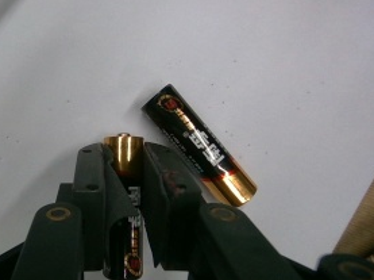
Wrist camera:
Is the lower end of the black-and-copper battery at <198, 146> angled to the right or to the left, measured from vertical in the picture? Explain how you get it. Ends: lower <244, 203>; upper <156, 94>
Result: right
